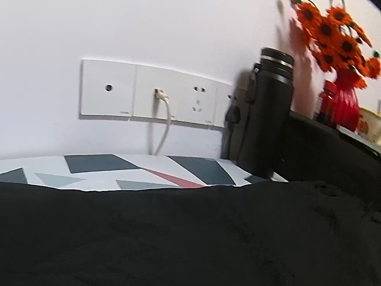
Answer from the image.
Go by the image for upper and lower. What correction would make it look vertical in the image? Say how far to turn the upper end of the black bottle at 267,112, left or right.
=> Turn it left by 9°.
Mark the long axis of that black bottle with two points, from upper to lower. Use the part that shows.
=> 273,49 and 254,174
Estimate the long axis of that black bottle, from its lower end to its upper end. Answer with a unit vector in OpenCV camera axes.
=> [0.18, -0.97, -0.18]
